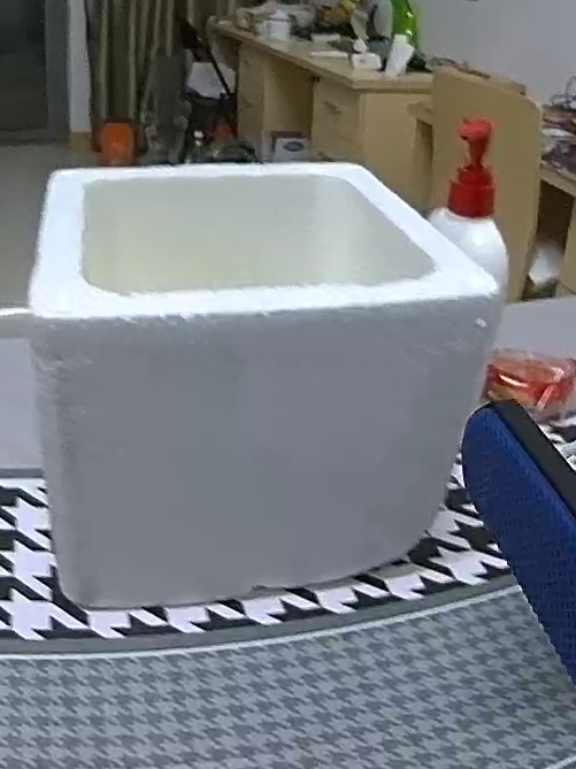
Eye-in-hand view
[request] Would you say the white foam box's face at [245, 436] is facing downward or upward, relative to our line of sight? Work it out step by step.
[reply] Normal (right, down, forward): [0.26, 0.58, -0.78]
Result: Downward.
